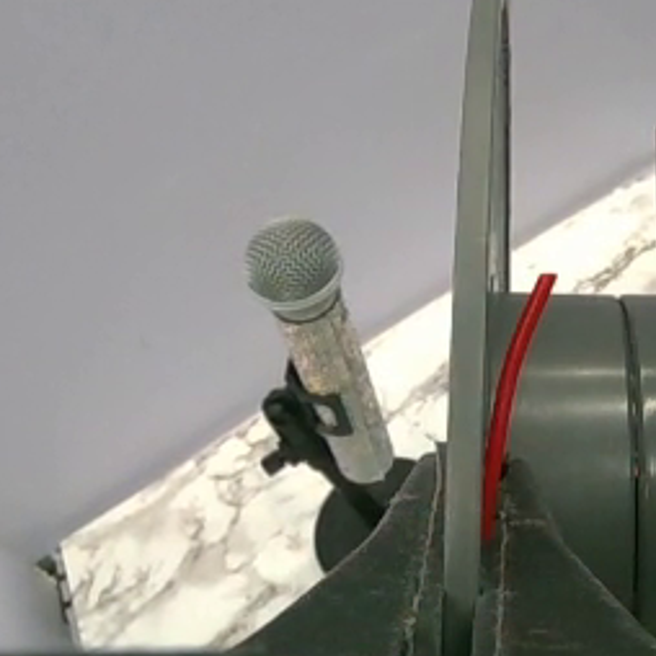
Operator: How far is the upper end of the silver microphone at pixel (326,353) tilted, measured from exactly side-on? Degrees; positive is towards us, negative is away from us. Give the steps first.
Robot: Ends: upper (276,221); lower (375,483)
Axis, lower to upper (right, down, forward): [-0.22, -0.61, -0.76]
Result: 52
